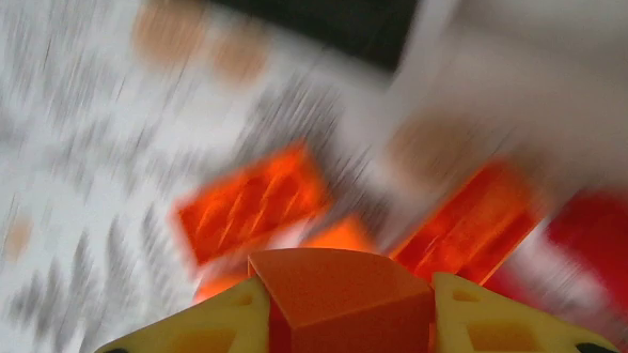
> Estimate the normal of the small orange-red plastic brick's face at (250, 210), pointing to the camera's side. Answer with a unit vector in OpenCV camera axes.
(-0.18, -0.04, -0.98)
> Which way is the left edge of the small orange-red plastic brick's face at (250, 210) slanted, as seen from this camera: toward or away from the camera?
away from the camera
